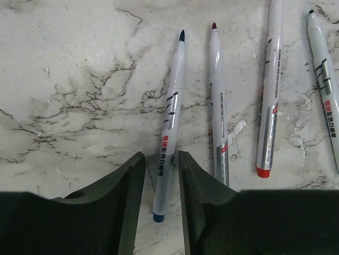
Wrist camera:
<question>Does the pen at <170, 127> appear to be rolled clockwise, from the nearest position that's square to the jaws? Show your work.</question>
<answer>Ends: upper <182, 30>; lower <158, 222>
Axis, lower to upper (right, down, forward): [0.12, -0.98, -0.13]
Fingers: [0.00, -0.76, 0.65]
Result: yes</answer>
